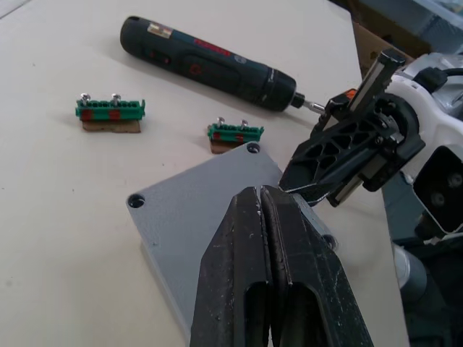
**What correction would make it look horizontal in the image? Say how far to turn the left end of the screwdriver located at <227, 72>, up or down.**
Turn it 22 deg down

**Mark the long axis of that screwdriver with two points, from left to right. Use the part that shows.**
<121, 30> and <324, 111>

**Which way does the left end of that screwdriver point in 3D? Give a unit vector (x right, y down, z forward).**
x=-0.93, y=-0.29, z=-0.23

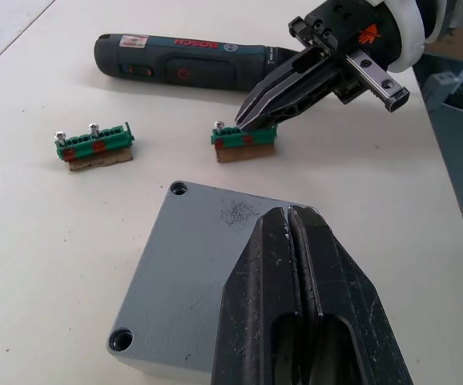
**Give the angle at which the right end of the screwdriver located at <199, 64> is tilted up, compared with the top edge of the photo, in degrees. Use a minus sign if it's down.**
-6

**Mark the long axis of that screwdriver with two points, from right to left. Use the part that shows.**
<293, 74> and <94, 53>

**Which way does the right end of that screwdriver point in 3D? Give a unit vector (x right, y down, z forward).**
x=1.00, y=0.08, z=-0.01

